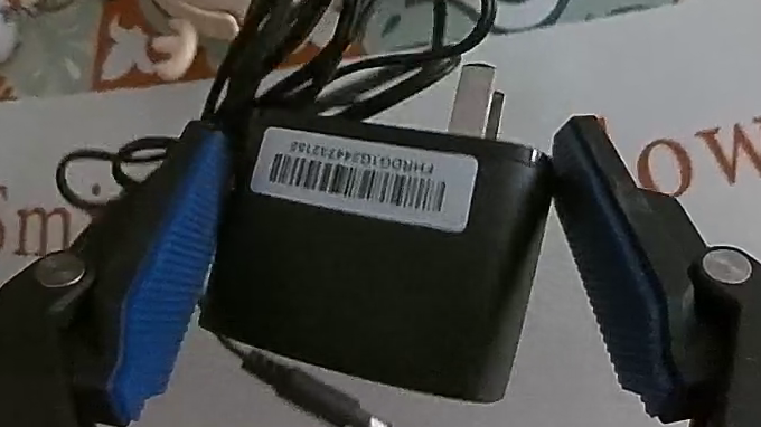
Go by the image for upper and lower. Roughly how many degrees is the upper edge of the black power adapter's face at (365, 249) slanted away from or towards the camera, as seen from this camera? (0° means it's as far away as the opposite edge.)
6° towards
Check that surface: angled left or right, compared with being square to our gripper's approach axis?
left
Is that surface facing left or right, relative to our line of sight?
left
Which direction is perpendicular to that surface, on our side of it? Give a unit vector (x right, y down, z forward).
x=-0.25, y=0.06, z=-0.97
